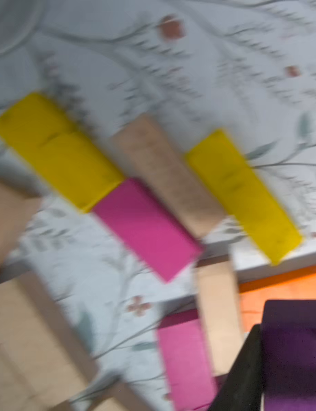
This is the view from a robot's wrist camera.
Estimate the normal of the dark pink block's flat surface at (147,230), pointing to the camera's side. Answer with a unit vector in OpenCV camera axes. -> x=-0.32, y=0.10, z=-0.94
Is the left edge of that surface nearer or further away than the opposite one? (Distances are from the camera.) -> further away
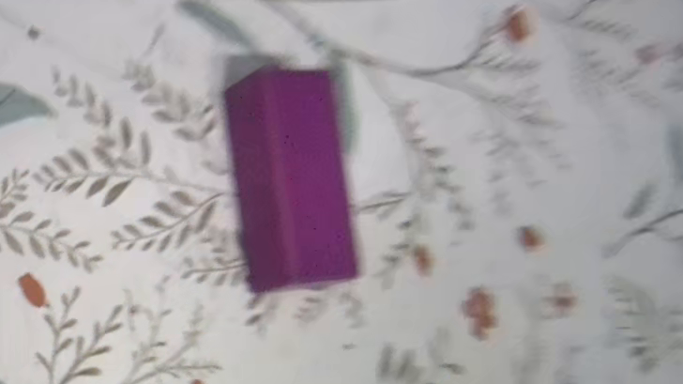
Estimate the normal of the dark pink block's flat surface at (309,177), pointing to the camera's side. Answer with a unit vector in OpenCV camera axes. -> x=0.77, y=-0.27, z=-0.58
